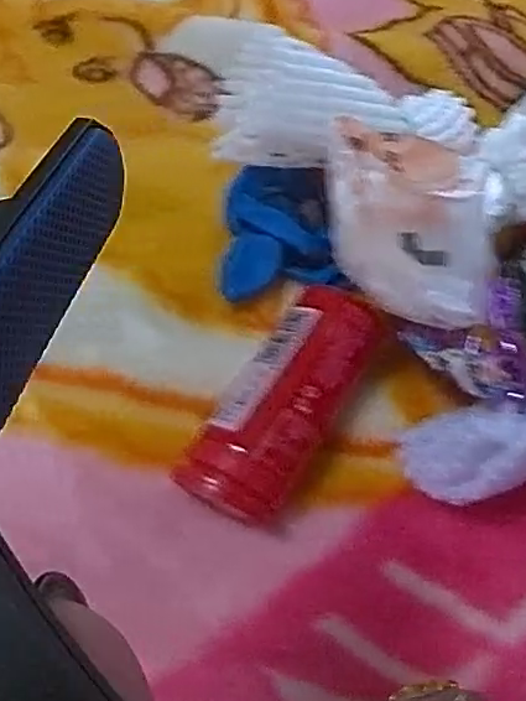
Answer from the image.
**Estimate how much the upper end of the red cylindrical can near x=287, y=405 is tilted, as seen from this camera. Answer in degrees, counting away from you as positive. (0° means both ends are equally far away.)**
18

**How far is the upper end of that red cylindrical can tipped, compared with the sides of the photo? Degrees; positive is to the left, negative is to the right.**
-32

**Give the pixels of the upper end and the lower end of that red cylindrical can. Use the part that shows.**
x=355, y=294 and x=218, y=512

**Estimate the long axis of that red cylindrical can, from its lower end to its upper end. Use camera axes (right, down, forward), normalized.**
x=0.51, y=-0.79, z=0.34

